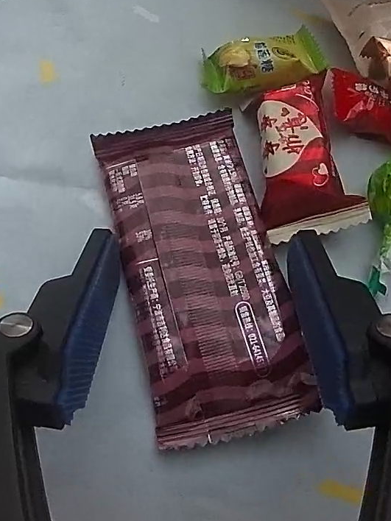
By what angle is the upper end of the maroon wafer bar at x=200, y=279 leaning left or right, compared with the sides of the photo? 15° left.
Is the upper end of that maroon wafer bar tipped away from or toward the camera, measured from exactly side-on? Away.
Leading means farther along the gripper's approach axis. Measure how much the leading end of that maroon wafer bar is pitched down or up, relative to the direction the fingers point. 42° up.
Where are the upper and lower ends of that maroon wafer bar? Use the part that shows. x=160, y=118 and x=243, y=436
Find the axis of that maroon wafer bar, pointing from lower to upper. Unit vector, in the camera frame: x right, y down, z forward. x=-0.24, y=-0.94, z=0.25
